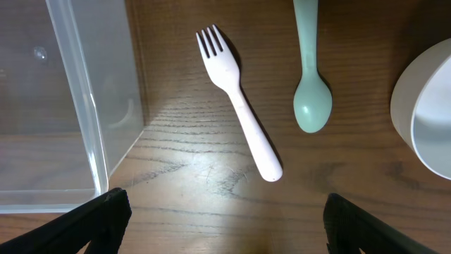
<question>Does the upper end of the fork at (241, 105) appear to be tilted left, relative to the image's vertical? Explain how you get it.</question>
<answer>Ends: upper (205, 28); lower (275, 180)
Result: Yes</answer>
